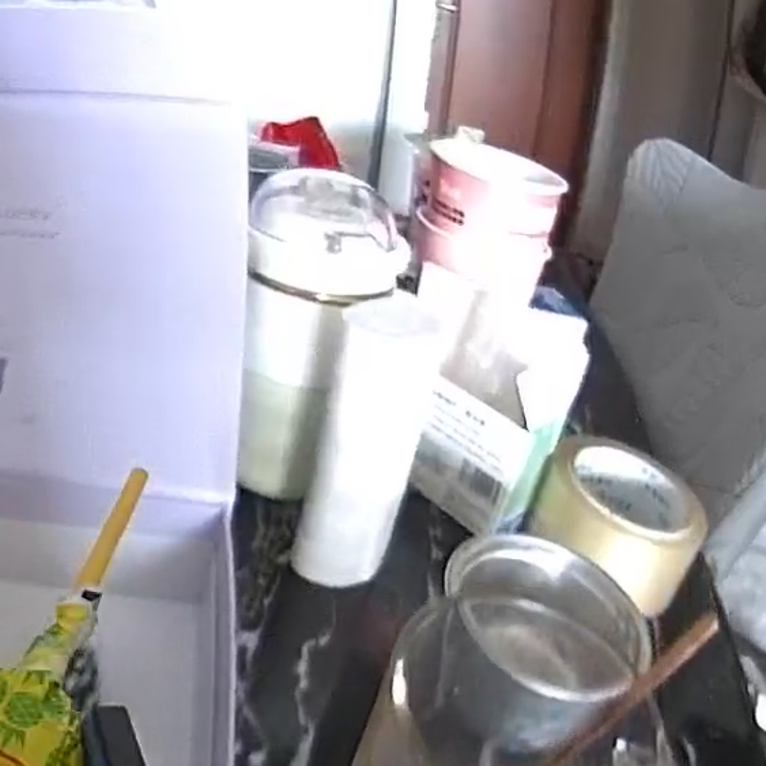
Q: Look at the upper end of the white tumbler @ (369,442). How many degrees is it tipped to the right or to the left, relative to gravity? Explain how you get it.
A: Ends: upper (404,294); lower (326,588)
Axis, lower to upper (right, down, forward): x=0.23, y=-0.88, z=-0.42
Up: x=0.23, y=-0.87, z=-0.44
Result: 0 deg
